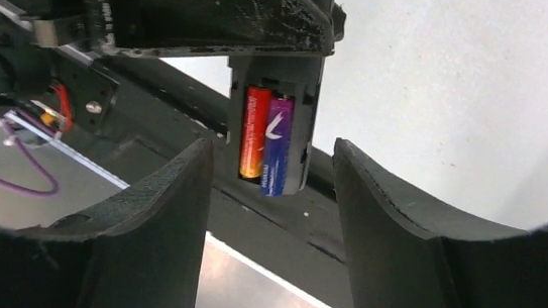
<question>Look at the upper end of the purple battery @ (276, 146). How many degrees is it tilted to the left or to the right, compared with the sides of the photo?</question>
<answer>To the right by 7°</answer>
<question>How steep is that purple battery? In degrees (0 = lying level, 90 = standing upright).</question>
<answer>6°</answer>
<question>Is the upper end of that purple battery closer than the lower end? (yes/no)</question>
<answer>Yes</answer>
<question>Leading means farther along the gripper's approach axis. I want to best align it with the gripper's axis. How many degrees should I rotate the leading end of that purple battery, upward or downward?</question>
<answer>Turn it downward by 59°</answer>
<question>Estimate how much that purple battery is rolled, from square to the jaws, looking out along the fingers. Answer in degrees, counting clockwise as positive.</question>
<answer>8</answer>
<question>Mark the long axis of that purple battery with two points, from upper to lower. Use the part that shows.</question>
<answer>(282, 98) and (270, 196)</answer>
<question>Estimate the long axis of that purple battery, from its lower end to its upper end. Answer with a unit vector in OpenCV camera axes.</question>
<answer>x=0.11, y=-0.88, z=-0.46</answer>
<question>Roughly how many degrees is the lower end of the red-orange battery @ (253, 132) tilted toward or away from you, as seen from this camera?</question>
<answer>Away from me by 26°</answer>
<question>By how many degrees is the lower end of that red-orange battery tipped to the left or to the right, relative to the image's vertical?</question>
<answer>To the left by 7°</answer>
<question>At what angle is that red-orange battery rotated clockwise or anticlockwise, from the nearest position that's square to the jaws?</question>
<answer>Clockwise by 10°</answer>
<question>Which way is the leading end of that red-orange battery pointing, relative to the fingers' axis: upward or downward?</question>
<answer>Upward</answer>
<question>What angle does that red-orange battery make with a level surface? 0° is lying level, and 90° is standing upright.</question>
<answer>7°</answer>
